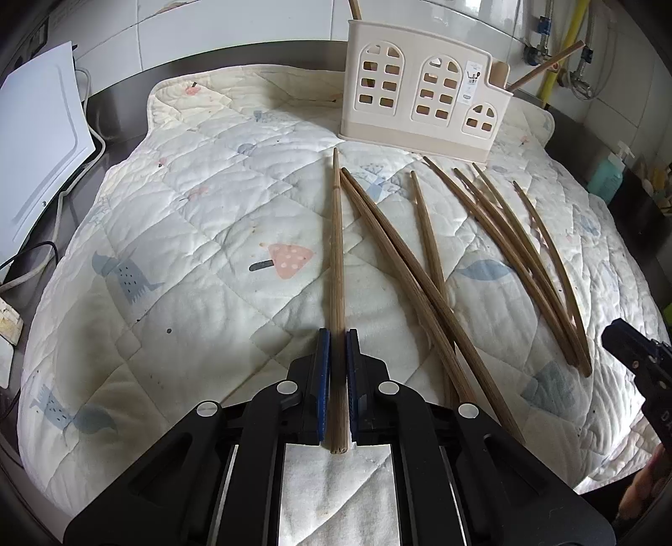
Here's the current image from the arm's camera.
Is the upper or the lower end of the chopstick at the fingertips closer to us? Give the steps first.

Ends: upper 336,147; lower 338,453
Axis, lower to upper (right, down, forward): x=0.00, y=-0.81, z=0.59
Result: lower

